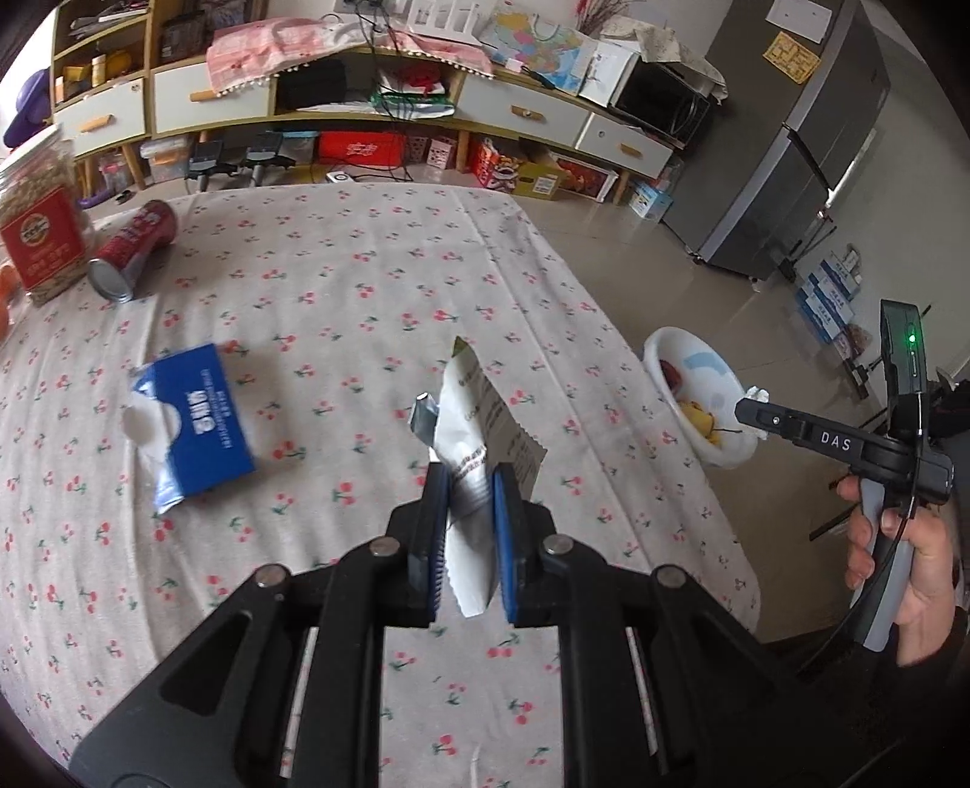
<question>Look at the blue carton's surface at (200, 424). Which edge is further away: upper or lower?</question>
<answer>The upper edge</answer>
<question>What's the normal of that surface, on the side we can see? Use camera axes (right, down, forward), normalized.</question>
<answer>(0.41, -0.52, -0.75)</answer>
